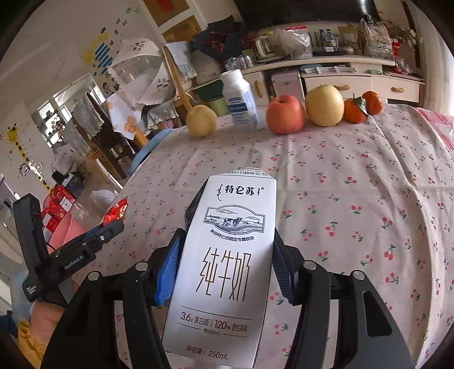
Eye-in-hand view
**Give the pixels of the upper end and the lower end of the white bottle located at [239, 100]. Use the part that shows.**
[230, 70] and [248, 131]

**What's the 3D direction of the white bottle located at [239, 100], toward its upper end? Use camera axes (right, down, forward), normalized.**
[-0.28, -0.75, -0.59]

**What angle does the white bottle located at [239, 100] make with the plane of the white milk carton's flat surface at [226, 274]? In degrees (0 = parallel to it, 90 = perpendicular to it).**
71°

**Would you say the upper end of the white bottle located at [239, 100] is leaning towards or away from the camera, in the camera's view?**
towards

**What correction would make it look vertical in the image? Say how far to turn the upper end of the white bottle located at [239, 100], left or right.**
turn it right by 16°

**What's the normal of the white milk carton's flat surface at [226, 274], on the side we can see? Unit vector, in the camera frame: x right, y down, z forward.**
[-0.05, -0.62, -0.78]

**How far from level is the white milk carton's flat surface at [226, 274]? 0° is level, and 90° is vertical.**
20°

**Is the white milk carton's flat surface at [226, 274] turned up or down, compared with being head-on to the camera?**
up

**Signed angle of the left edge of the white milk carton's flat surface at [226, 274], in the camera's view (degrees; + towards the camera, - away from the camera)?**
-3

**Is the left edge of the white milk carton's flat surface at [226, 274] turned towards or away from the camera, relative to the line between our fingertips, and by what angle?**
away by 3°

